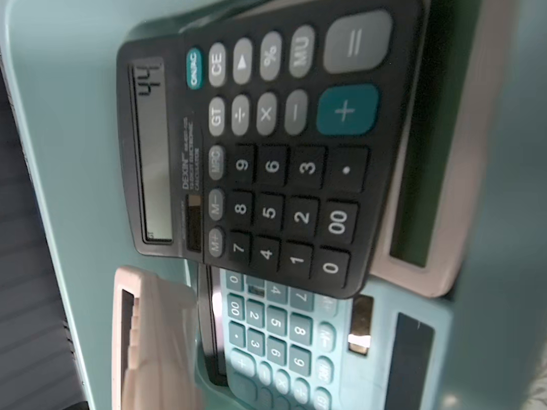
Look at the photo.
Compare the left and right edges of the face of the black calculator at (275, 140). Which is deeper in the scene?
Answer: Left.
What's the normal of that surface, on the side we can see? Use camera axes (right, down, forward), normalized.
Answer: x=-0.39, y=0.17, z=-0.90
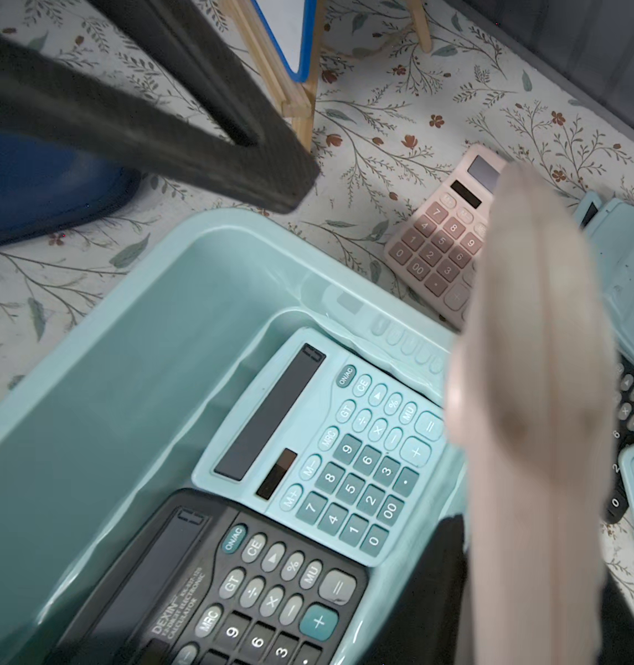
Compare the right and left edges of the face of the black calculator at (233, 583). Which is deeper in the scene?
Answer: Left.
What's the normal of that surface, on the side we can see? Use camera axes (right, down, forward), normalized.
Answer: x=-0.14, y=-0.15, z=-0.98
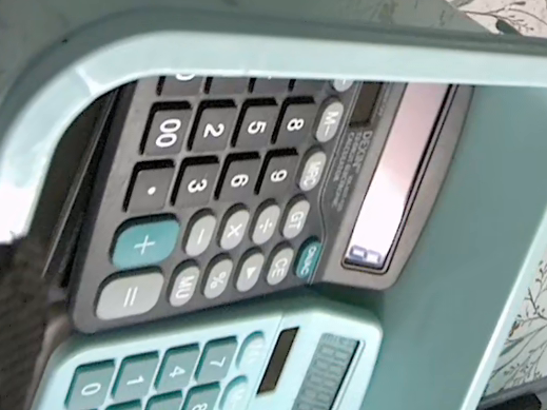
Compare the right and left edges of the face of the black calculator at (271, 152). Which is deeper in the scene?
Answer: Right.
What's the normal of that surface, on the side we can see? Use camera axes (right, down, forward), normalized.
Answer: x=0.44, y=0.64, z=-0.63
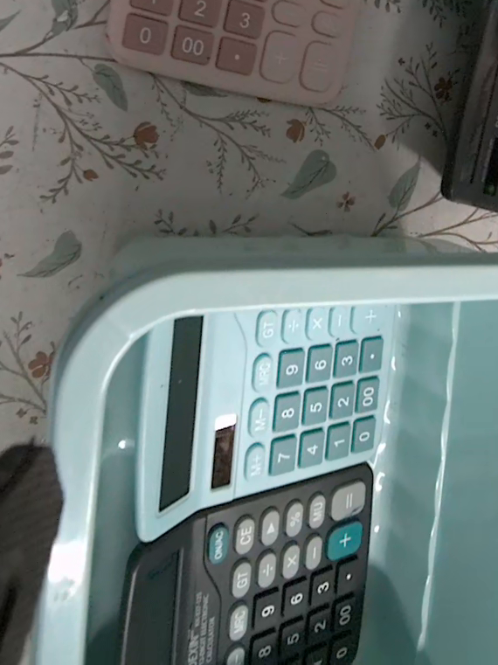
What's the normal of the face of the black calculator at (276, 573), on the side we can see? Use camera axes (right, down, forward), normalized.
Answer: x=0.43, y=0.36, z=-0.83
